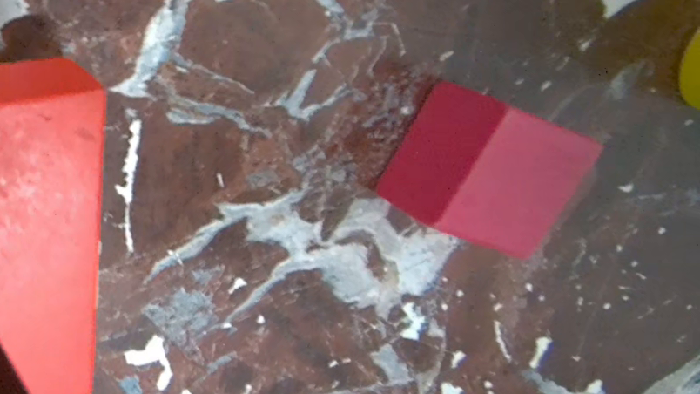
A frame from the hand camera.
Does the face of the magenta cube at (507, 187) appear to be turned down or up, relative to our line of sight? down
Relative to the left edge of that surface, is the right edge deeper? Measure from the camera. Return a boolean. true
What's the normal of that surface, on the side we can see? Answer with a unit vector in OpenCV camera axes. [0.66, 0.48, -0.58]
